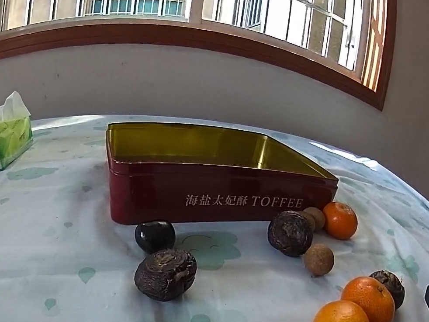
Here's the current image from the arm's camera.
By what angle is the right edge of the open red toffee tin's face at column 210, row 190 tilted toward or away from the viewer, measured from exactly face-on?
away by 22 degrees
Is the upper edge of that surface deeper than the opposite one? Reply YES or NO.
NO
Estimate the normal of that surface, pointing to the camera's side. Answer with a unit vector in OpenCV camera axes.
(0.36, 0.31, -0.88)
